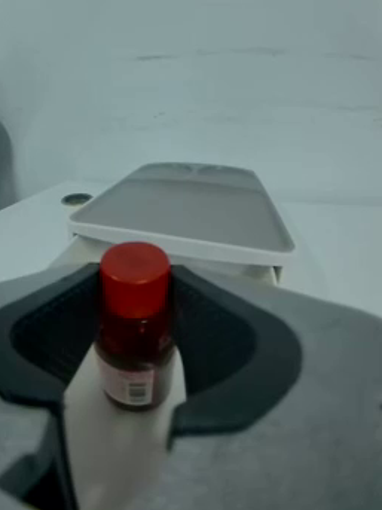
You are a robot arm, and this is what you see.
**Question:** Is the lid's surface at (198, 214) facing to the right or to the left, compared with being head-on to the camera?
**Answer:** Right.

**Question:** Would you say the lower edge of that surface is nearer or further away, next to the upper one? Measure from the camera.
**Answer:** Nearer.

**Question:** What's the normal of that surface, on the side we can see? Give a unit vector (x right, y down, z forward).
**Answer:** [0.10, -0.80, -0.60]

